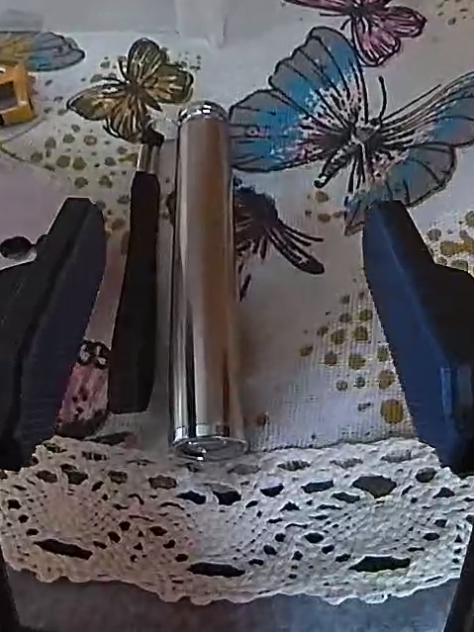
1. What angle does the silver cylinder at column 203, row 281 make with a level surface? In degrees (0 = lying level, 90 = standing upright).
3 degrees.
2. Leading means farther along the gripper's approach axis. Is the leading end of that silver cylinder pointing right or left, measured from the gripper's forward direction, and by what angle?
1 degree left.
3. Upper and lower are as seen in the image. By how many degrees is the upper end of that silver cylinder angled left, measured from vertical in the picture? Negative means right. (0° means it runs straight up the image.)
-1
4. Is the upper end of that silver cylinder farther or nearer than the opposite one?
Farther.
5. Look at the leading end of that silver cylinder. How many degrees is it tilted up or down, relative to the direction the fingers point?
22 degrees up.
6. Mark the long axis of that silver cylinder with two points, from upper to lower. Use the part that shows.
column 206, row 102 and column 202, row 459
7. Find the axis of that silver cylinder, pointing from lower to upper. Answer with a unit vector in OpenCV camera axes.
[-0.03, -0.87, 0.50]
